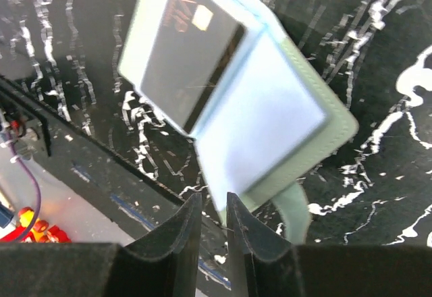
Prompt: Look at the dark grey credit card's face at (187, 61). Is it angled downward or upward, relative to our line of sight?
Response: Down.

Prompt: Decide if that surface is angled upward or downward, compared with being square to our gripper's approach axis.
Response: Up.

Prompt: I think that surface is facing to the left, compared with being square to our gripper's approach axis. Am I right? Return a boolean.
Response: True

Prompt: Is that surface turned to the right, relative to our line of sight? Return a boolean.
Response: False

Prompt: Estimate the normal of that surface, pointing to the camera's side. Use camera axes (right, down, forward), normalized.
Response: (-0.52, 0.41, -0.75)

